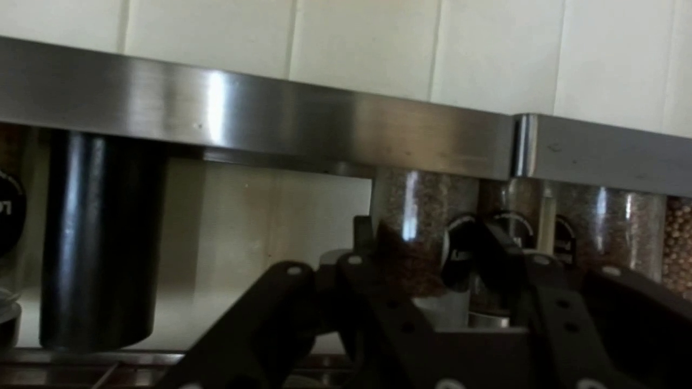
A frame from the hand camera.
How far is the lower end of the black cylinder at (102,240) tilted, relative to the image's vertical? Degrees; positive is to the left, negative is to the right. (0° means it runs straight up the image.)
4
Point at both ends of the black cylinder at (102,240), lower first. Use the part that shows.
(94,352) and (109,135)
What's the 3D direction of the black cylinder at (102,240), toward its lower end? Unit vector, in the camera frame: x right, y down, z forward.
[-0.09, 0.99, 0.04]
